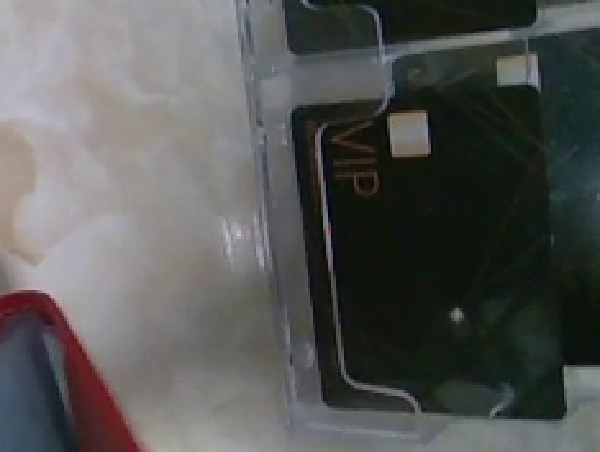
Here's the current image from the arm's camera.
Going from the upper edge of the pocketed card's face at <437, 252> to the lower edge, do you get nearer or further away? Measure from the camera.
further away
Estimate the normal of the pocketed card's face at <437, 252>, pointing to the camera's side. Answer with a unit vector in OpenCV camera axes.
[-0.07, 0.19, -0.98]
